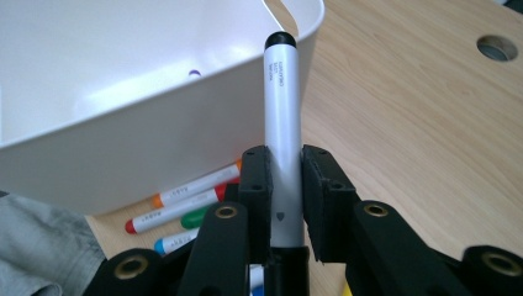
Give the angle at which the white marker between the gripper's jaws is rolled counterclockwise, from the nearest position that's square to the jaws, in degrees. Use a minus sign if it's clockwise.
1
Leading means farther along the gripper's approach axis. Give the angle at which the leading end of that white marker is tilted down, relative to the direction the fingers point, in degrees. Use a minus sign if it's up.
-58
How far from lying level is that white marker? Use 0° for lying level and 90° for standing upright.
12 deg
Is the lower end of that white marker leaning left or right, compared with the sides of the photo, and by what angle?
2 deg right
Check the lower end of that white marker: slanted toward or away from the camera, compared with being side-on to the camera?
Toward the camera
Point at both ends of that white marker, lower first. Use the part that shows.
(288, 247) and (281, 32)
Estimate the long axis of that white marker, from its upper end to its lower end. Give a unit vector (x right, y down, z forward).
(0.01, 0.97, -0.24)
